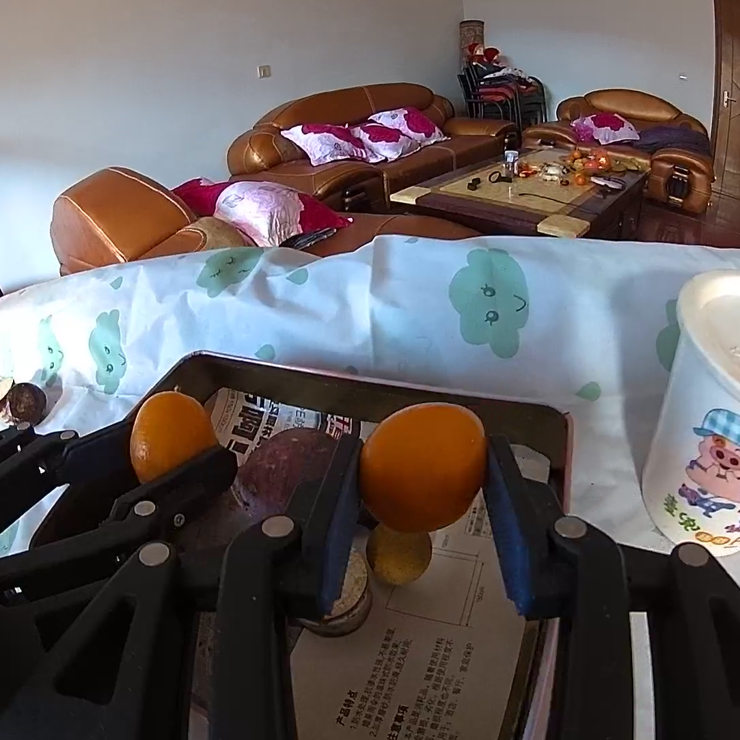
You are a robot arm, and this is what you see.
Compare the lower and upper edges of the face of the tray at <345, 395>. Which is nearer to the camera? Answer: The upper edge
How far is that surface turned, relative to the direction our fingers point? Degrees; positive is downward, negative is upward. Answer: 28
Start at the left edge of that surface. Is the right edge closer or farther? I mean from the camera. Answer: Closer
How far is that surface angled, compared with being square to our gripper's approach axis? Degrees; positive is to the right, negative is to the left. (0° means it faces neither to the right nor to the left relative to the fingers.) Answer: -17
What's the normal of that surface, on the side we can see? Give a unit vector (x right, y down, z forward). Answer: (-0.33, 0.71, -0.62)
